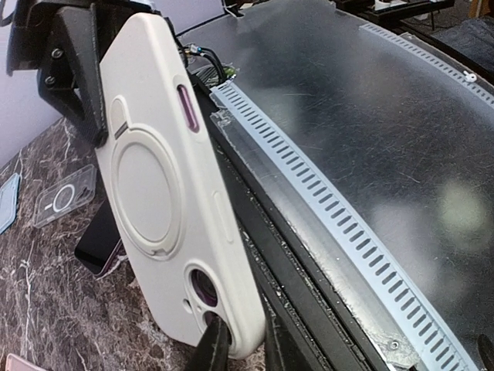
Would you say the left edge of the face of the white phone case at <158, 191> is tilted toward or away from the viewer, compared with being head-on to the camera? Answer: away
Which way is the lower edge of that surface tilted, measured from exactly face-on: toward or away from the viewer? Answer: away
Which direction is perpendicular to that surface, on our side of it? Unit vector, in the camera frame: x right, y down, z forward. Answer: x=-0.56, y=0.20, z=-0.80
